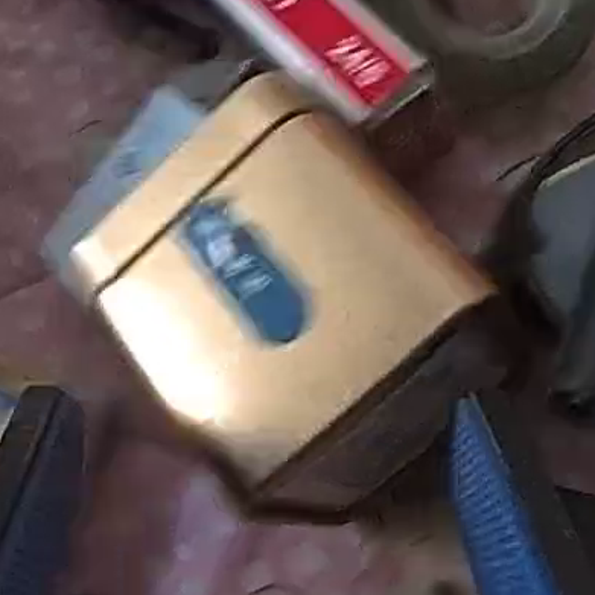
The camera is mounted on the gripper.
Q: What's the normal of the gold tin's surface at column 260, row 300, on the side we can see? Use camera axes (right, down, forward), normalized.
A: (-0.37, -0.24, -0.90)
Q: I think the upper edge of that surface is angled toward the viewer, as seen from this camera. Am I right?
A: No
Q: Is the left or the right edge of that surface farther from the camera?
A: The left edge
